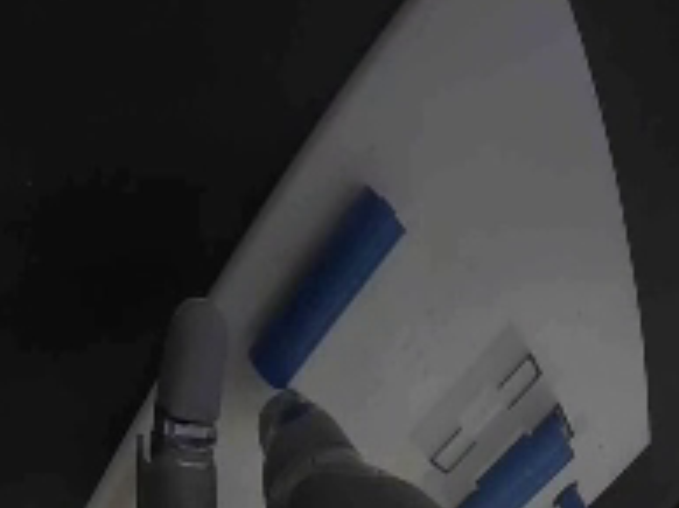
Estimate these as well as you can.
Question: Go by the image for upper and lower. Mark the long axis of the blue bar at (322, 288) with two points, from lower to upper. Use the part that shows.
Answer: (259, 373) and (387, 201)

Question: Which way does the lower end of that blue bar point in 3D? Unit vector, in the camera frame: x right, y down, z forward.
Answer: x=-0.68, y=0.73, z=0.07

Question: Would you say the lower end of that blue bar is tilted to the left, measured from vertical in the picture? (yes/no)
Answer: yes

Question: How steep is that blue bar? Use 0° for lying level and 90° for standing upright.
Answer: 0°

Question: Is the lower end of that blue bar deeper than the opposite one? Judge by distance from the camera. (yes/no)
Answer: yes

